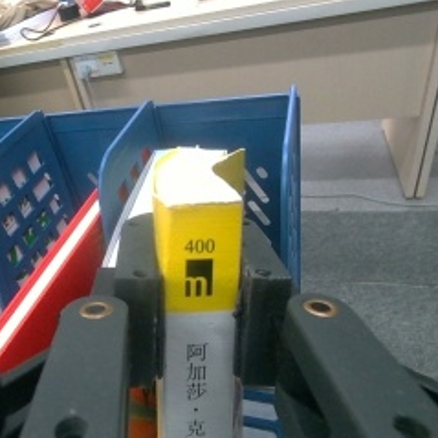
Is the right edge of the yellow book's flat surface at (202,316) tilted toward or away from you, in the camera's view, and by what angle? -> 10° away from me
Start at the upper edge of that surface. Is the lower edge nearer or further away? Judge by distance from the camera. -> Further away
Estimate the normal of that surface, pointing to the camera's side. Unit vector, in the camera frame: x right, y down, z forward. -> (0.20, 0.25, -0.95)
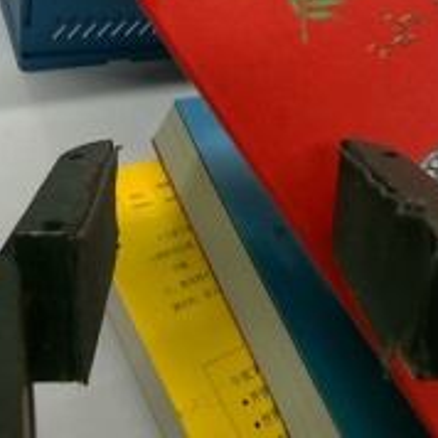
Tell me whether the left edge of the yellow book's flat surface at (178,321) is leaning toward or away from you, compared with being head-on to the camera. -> Toward me
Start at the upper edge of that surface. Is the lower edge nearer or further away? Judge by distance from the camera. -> Nearer
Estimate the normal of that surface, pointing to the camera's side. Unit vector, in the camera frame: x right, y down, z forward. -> (0.30, -0.51, -0.81)
